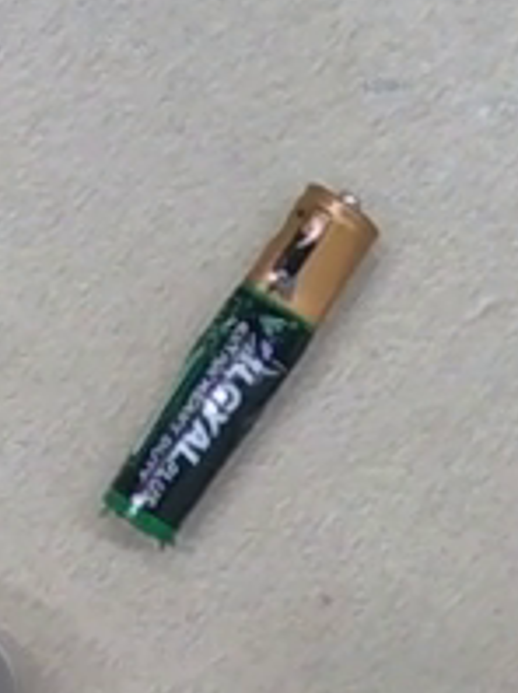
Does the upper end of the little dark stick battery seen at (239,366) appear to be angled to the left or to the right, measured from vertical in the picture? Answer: Right.
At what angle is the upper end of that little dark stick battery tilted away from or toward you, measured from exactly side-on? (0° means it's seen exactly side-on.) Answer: 4° away.
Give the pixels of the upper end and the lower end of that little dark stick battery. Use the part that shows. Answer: (349,196) and (134,527)
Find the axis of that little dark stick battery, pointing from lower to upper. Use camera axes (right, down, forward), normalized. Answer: (0.55, -0.83, 0.09)
